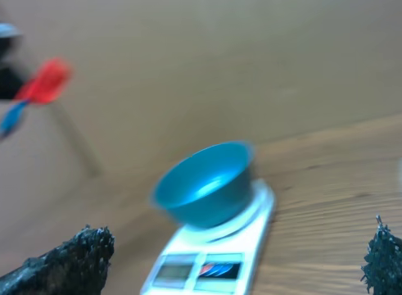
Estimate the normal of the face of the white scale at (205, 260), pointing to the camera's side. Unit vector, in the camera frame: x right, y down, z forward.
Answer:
(-0.47, -0.80, -0.39)
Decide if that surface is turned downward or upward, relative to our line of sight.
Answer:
Upward
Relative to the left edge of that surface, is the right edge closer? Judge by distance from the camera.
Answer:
Yes
